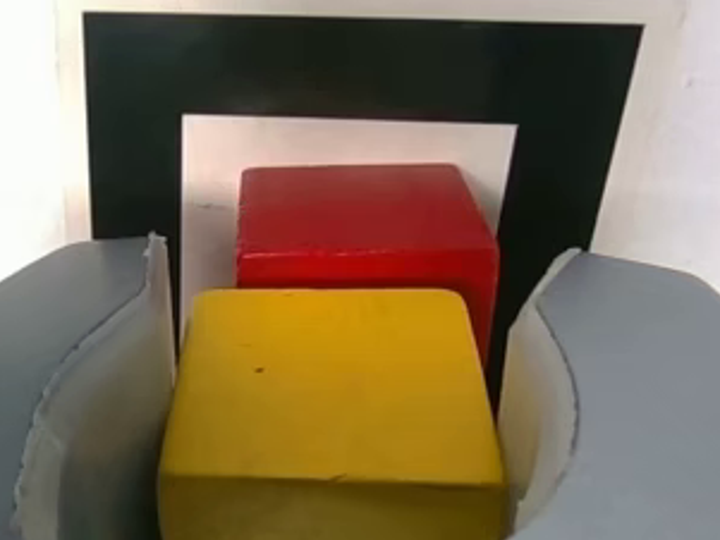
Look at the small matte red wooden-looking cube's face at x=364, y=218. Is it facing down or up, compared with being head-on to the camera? Up
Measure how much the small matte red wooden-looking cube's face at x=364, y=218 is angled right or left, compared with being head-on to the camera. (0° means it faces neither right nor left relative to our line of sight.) Right by 4°
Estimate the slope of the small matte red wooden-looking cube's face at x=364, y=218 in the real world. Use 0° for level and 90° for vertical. 90°
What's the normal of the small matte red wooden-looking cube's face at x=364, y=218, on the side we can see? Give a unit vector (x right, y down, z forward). x=0.03, y=-0.90, z=-0.43
